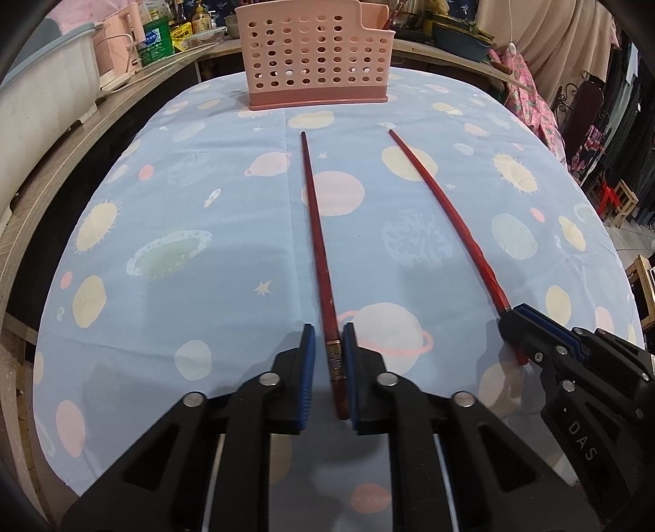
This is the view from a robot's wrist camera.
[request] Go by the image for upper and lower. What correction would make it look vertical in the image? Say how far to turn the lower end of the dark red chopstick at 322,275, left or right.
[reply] Turn it left by 8°
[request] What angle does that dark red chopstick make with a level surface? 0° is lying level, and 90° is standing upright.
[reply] 0°
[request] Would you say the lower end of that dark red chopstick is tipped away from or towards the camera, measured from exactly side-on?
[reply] Towards
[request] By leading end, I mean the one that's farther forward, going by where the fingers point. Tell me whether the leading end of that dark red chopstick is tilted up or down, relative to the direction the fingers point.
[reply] Up
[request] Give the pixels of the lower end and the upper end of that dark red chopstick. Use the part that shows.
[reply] 344,419 and 302,131
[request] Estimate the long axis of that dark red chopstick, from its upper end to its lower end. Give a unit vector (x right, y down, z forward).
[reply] [0.14, 0.85, -0.50]
